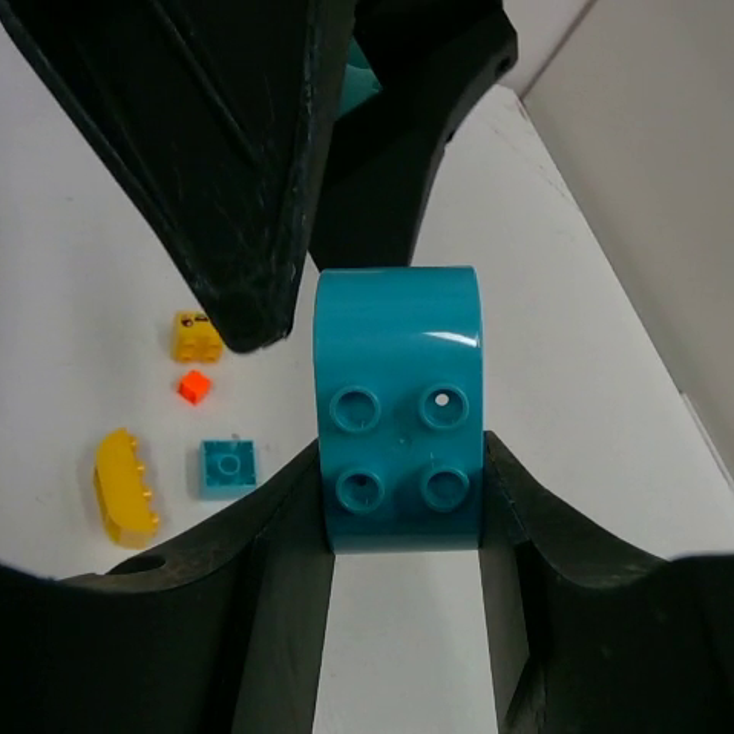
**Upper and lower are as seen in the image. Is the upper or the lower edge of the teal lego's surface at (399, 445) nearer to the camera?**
Upper

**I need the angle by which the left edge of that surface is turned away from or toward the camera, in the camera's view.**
Away by 3°

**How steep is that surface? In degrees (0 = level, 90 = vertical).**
53°

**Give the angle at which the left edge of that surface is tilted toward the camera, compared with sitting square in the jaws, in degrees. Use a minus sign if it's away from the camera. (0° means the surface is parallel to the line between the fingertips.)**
0

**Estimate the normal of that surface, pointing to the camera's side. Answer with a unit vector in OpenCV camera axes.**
[-0.10, 0.21, -0.97]

